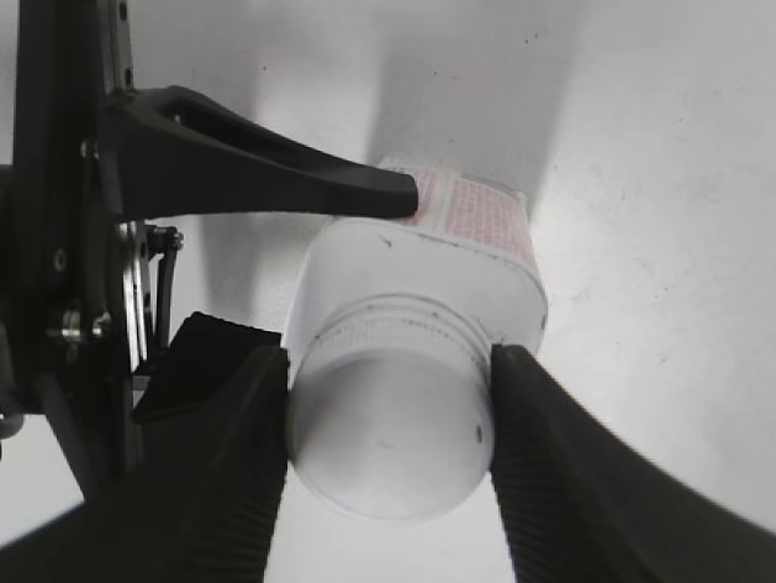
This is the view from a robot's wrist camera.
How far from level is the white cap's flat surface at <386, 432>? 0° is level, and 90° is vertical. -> 9°
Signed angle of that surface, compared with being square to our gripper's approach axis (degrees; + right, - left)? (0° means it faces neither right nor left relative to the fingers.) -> -8
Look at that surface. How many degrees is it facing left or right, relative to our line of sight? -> 9° left
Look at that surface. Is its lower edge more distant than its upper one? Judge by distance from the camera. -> yes
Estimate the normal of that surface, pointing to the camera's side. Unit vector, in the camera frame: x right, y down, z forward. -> [-0.13, 0.27, -0.95]
